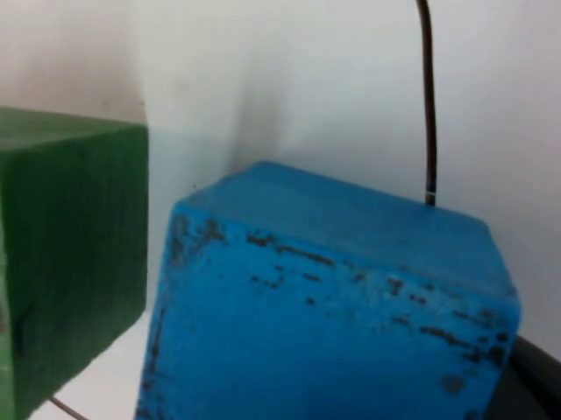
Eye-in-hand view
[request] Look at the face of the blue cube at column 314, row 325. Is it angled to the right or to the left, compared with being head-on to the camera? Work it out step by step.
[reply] Normal (right, down, forward): [-0.19, 0.24, -0.95]
Result: Left.
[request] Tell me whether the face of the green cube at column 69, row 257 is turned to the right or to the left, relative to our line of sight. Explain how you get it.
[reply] Normal (right, down, forward): [0.97, 0.13, -0.18]
Result: Right.
